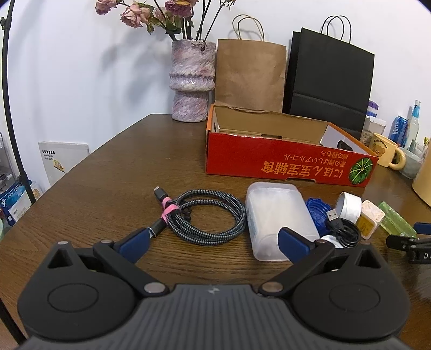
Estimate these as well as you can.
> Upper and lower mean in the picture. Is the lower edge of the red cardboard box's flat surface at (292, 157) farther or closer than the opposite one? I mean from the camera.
farther
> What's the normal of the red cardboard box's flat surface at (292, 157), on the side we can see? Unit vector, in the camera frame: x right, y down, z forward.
(-0.02, 0.55, -0.83)
